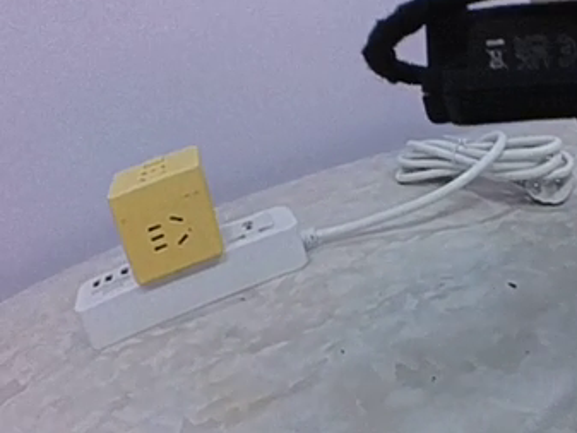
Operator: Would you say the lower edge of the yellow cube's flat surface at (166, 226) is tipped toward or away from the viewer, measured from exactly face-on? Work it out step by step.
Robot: Normal (right, down, forward): [0.18, 0.31, -0.93]
Result: Away from the viewer
